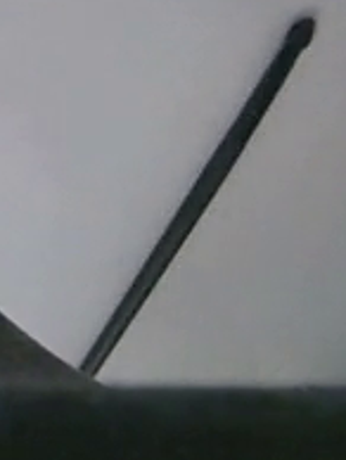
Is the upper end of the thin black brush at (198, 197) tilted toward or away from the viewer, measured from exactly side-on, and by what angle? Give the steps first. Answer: Ends: upper (312, 15); lower (86, 374)
Axis, lower to upper (right, down, forward): [0.51, -0.82, -0.25]
Result: 13° toward the viewer.
